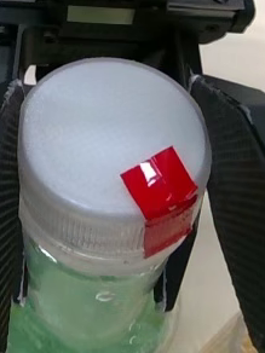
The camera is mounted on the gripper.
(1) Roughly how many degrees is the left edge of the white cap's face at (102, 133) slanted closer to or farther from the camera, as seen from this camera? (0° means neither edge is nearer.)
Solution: 3° closer to the camera
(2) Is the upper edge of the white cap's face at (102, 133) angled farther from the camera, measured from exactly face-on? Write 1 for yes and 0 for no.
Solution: 1
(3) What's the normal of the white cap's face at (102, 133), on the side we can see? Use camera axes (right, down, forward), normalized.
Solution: (0.10, -0.48, -0.87)
